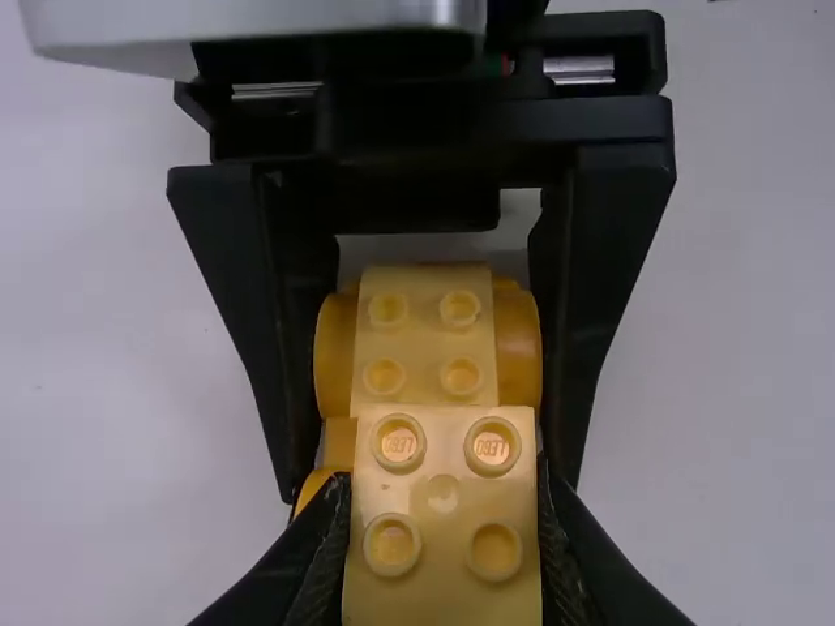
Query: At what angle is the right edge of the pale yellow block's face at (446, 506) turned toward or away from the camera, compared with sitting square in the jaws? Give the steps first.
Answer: Normal (right, down, forward): (-0.11, -0.39, -0.91)
Line between the fingertips: (1.00, -0.01, -0.02)
Result: 5 deg toward the camera
